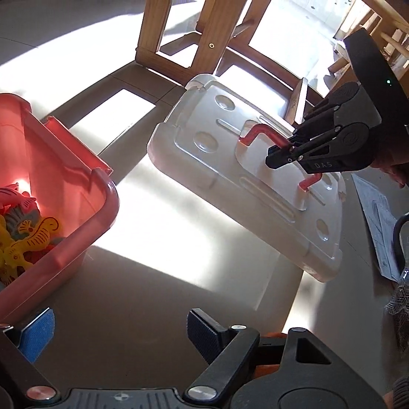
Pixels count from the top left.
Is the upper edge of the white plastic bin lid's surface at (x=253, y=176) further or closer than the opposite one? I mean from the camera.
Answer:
further
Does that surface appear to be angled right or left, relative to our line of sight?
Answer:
right
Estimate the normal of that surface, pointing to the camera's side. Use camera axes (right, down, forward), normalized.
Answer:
[0.40, -0.42, -0.81]
